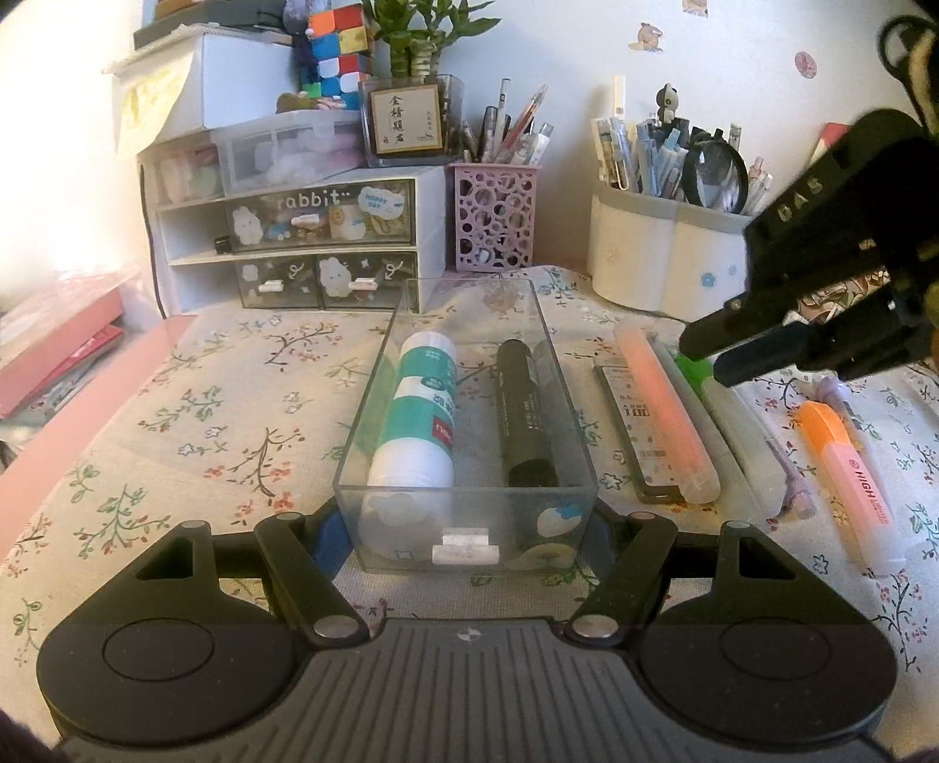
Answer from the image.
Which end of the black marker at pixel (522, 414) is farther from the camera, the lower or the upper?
Upper
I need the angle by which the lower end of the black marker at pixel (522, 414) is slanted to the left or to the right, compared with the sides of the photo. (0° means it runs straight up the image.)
7° right
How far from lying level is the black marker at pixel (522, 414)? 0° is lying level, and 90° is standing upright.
3°
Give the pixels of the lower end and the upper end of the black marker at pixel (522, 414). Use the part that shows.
(530, 490) and (512, 339)
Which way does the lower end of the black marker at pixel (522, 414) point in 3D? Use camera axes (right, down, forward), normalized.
x=-0.03, y=0.51, z=-0.86
